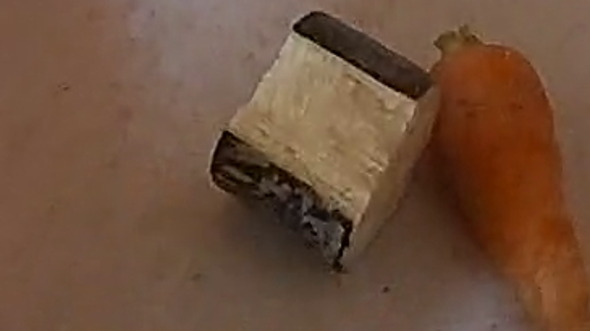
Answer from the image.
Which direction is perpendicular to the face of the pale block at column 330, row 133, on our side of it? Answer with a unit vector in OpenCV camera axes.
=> (-0.10, -0.23, -0.97)
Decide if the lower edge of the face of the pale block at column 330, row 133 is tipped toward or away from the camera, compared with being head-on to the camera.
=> toward
